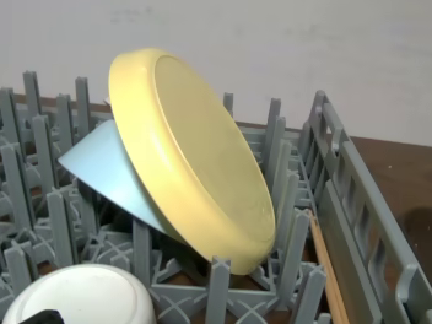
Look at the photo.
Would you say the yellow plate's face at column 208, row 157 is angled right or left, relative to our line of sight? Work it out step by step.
Normal (right, down, forward): x=0.80, y=-0.49, z=-0.34
Result: Right
